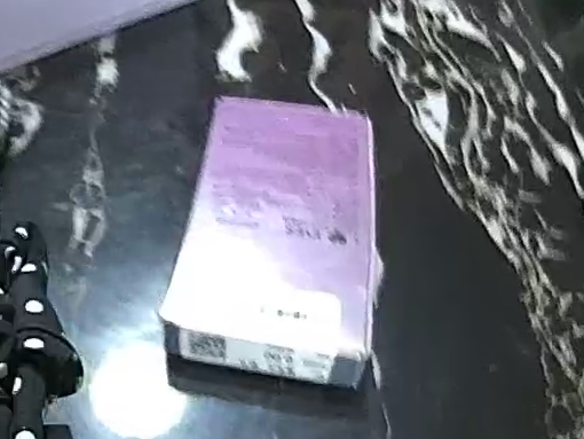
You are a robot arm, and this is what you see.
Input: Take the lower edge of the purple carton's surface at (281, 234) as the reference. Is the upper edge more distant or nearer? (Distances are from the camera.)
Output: More distant.
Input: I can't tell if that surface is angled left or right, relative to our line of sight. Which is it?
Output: Right.
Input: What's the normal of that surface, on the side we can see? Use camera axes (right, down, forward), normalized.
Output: x=0.12, y=-0.69, z=-0.71
